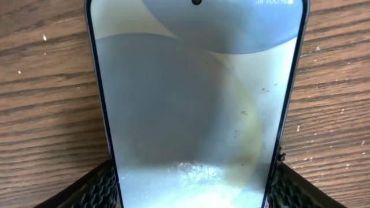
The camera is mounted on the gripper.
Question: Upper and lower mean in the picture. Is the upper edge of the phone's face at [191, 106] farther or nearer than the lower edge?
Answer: nearer

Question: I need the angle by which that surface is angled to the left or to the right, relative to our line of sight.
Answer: 0 deg

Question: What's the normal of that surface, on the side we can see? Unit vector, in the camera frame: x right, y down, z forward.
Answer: x=-0.02, y=0.38, z=-0.93

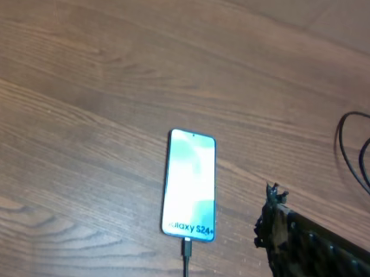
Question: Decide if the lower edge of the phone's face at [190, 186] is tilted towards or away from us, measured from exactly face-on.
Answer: towards

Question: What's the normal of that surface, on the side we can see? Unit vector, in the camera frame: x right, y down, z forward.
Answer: x=0.37, y=-0.36, z=-0.86

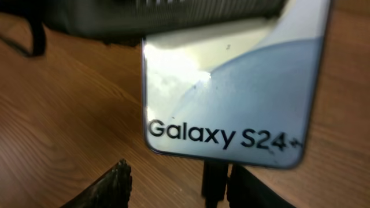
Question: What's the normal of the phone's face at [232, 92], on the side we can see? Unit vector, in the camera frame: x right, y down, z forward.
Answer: x=-0.22, y=0.15, z=-0.96

